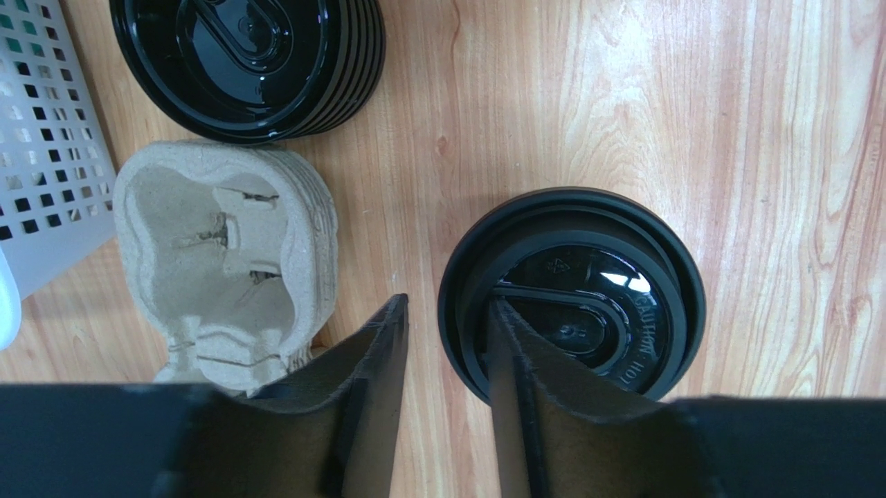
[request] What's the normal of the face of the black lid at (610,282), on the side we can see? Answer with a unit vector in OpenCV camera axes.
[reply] (-0.21, 0.25, -0.95)
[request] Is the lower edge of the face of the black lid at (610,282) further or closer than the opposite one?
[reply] Further
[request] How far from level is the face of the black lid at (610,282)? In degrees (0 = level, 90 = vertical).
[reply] 2 deg
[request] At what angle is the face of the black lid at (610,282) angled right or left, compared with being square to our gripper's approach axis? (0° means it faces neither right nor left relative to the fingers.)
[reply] 14 deg left
